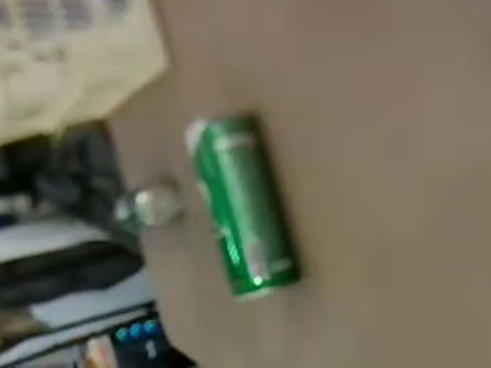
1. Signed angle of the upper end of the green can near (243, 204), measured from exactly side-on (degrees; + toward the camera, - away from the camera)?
-2
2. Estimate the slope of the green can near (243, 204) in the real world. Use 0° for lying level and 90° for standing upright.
1°
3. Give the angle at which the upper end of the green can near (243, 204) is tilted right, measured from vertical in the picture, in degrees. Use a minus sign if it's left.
-16
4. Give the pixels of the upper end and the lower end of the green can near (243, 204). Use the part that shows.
(216, 115) and (268, 293)
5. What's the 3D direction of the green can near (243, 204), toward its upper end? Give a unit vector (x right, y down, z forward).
[-0.27, -0.96, 0.05]
